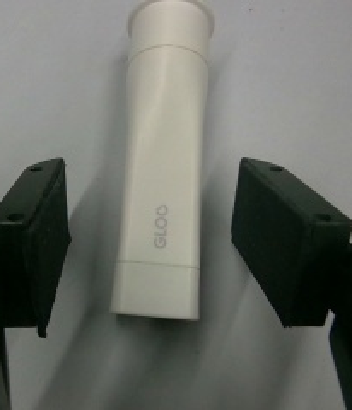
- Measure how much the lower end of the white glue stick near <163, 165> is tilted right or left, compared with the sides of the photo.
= Left by 3°.
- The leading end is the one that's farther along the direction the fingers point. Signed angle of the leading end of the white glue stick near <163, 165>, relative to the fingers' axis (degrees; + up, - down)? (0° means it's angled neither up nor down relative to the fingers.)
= 55
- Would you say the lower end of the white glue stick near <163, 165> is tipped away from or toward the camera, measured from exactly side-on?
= Toward.
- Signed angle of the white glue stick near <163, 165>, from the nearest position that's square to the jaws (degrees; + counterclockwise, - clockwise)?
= -6
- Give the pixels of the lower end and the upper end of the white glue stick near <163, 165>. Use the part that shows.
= <154, 317> and <173, 0>
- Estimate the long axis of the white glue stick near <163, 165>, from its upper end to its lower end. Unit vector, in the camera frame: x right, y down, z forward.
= (-0.04, 0.95, -0.30)
